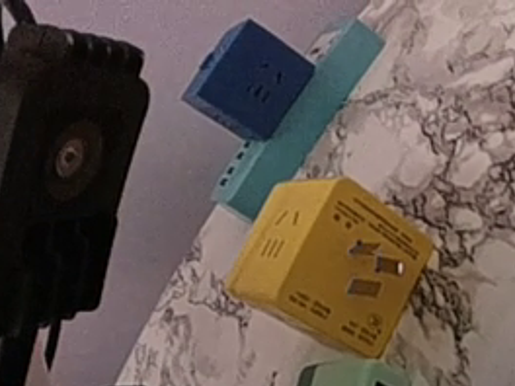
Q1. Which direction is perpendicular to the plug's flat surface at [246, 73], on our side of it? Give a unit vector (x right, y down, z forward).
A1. (0.30, 0.11, -0.95)

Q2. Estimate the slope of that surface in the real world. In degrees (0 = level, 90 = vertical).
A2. 88 degrees.

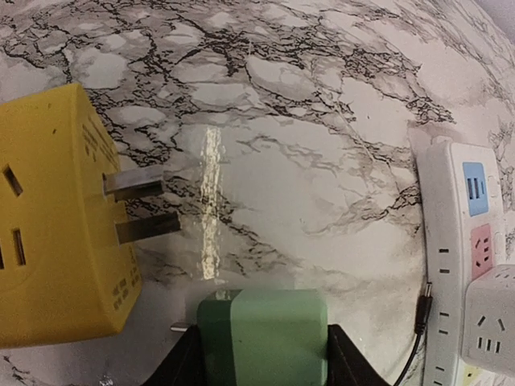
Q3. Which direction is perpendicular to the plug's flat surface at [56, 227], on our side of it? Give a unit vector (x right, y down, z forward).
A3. (0.31, -0.13, -0.94)

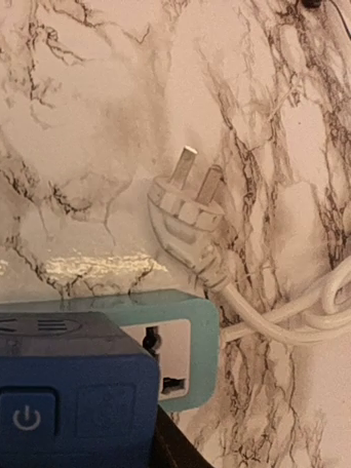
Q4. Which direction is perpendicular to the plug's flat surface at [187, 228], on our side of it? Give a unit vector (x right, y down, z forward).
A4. (0.39, -0.03, -0.92)

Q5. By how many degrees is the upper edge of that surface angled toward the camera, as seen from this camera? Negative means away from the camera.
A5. -3

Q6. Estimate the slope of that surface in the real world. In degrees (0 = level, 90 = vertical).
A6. 0 degrees.

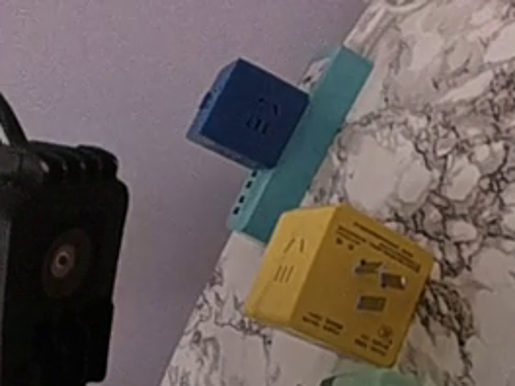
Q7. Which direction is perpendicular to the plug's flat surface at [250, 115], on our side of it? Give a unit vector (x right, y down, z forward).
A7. (0.29, 0.04, -0.96)

